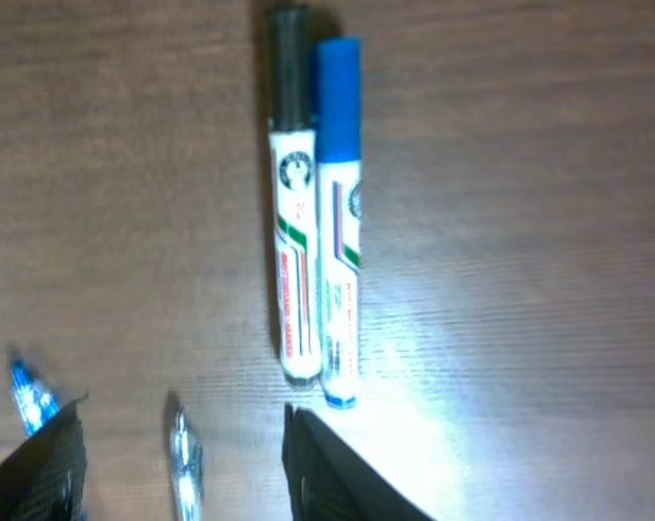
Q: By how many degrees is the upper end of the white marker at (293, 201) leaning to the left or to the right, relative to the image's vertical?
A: Left by 2°
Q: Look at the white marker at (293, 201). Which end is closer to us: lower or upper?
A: Upper
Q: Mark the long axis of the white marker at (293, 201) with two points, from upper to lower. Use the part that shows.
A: (286, 4) and (300, 384)
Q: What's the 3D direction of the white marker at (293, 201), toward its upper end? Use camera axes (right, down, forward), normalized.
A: [-0.01, -0.93, -0.36]
